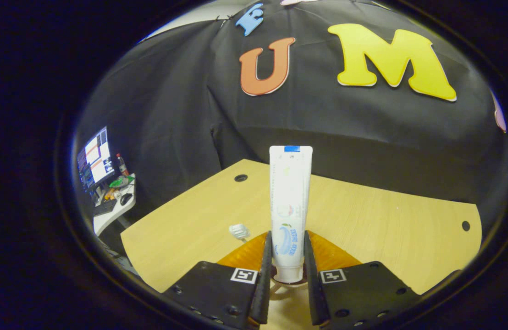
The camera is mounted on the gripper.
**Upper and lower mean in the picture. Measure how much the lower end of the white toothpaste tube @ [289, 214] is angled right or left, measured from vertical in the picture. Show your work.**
Ends: lower [288, 283]; upper [291, 145]
Result: Left by 1°.

